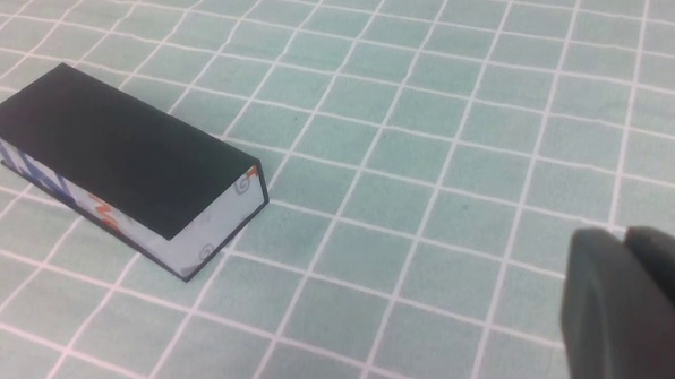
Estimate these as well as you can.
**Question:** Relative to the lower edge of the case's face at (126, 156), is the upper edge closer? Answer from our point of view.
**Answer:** no

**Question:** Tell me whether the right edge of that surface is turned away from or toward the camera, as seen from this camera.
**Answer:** toward

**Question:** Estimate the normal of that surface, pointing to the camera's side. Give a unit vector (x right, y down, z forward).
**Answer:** (-0.08, -0.67, -0.74)

